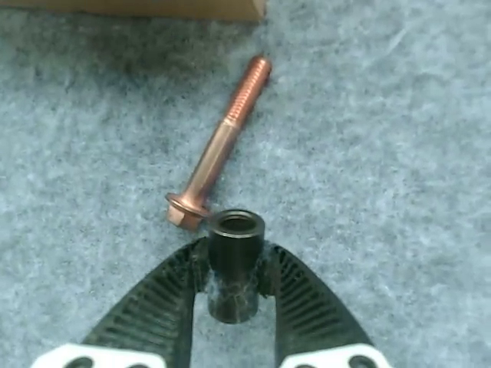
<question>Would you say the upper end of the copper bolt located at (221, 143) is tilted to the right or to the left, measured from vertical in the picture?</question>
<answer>To the right.</answer>
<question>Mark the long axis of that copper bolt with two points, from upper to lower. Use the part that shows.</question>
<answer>(265, 58) and (178, 226)</answer>
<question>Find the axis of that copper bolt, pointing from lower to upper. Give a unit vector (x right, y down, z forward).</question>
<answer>x=0.46, y=-0.88, z=-0.03</answer>
